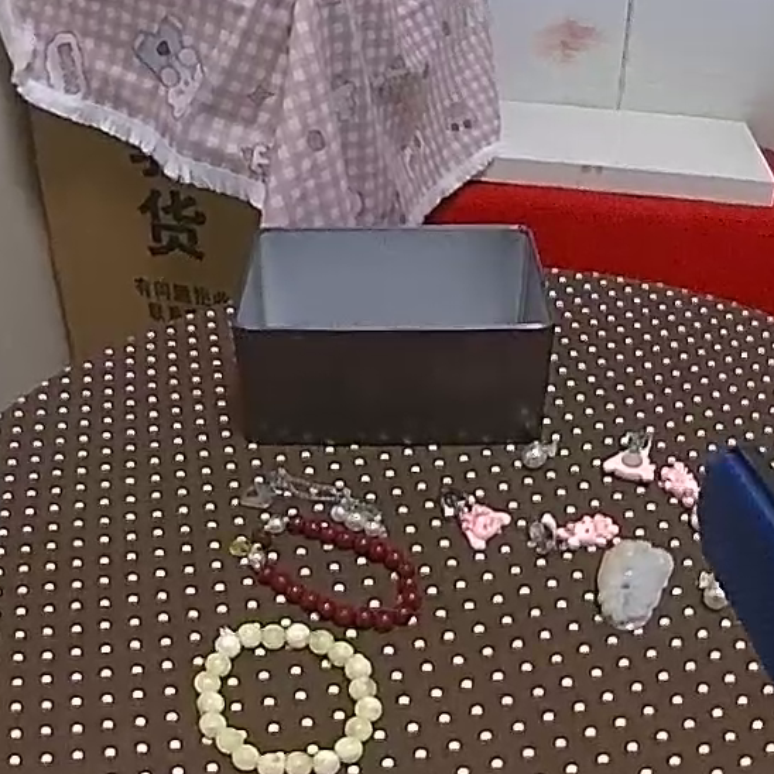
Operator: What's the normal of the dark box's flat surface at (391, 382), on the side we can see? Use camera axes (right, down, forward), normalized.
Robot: (0.00, 0.62, -0.78)
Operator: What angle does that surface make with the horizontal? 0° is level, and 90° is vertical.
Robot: 89 deg
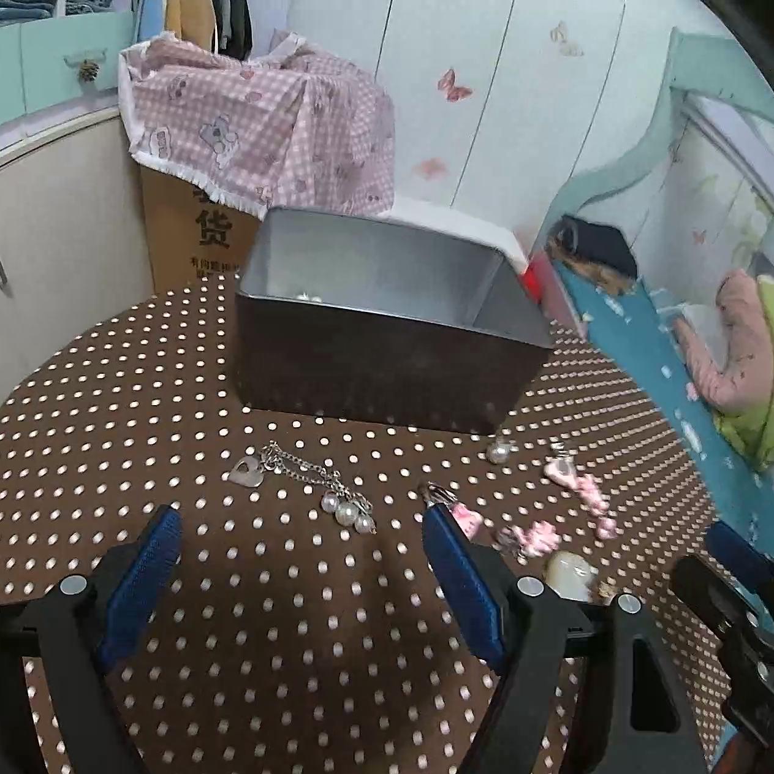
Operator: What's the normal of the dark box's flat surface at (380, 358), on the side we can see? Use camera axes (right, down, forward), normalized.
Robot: (0.05, 0.75, -0.66)
